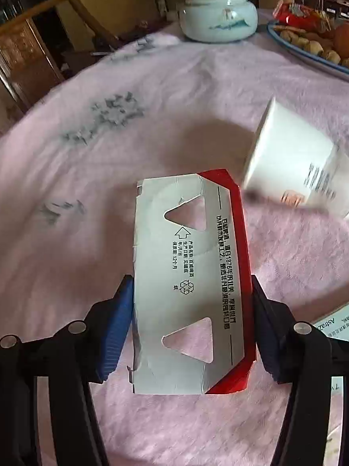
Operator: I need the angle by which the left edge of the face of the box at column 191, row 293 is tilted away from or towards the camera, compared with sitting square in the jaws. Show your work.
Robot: Normal (right, down, forward): x=-0.18, y=-0.47, z=-0.87
Line between the fingertips: x=1.00, y=0.00, z=-0.07
Result: Away by 7 deg.
